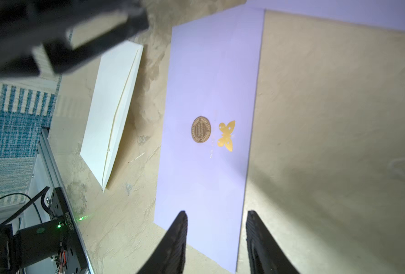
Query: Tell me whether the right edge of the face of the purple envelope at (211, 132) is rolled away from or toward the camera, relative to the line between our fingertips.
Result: Toward the camera.
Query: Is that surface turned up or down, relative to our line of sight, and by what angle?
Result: Up by 4 deg.
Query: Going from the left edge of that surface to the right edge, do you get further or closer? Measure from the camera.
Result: Closer.
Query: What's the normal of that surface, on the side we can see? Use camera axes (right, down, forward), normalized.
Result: (-0.58, -0.03, -0.81)
